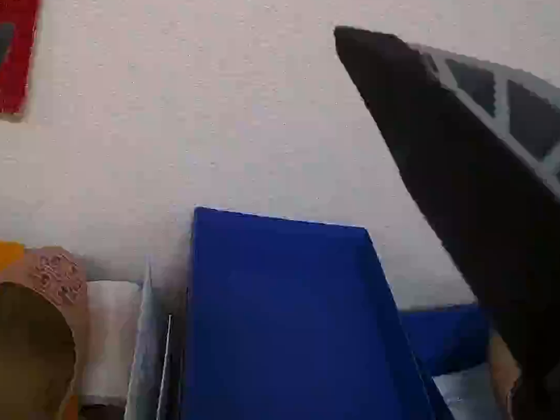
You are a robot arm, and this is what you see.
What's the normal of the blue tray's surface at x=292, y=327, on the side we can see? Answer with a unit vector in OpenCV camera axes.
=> (0.23, -0.75, -0.62)
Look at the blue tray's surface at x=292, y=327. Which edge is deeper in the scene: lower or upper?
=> the upper edge
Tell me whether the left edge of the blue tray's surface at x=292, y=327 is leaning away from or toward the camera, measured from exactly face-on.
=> toward
